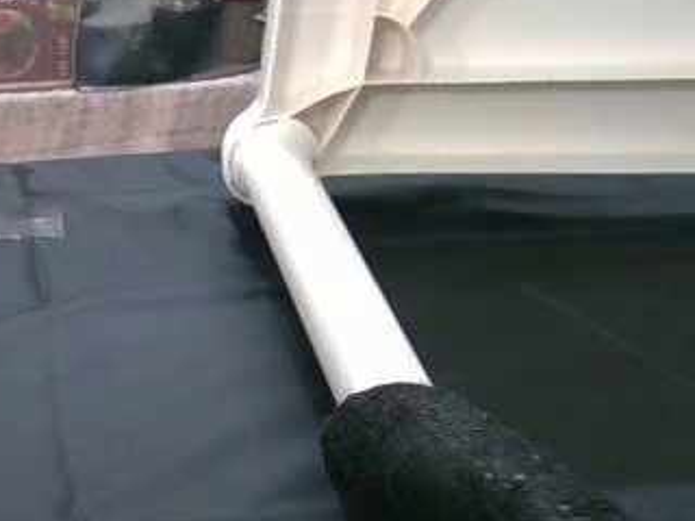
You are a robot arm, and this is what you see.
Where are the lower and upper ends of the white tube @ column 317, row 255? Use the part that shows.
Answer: column 382, row 401 and column 252, row 111
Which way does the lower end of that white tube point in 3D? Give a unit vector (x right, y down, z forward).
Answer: [0.26, 0.54, -0.80]
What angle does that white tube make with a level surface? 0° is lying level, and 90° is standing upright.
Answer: 13°
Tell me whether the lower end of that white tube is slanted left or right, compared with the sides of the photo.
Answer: right
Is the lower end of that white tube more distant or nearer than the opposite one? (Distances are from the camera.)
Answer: nearer
